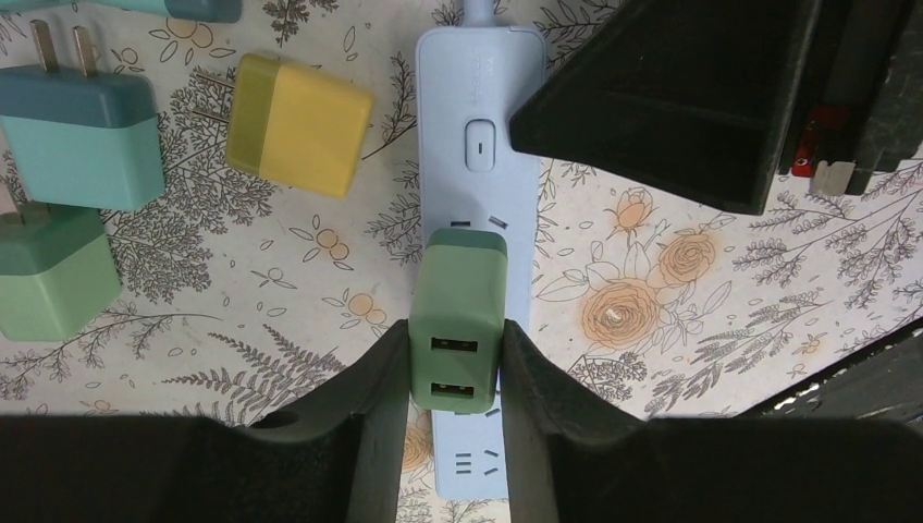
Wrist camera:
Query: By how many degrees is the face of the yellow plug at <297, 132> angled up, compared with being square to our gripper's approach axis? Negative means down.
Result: 22
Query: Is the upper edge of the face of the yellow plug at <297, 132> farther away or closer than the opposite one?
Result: closer
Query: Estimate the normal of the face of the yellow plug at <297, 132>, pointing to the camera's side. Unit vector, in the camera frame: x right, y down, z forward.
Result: (0.09, 0.45, -0.89)
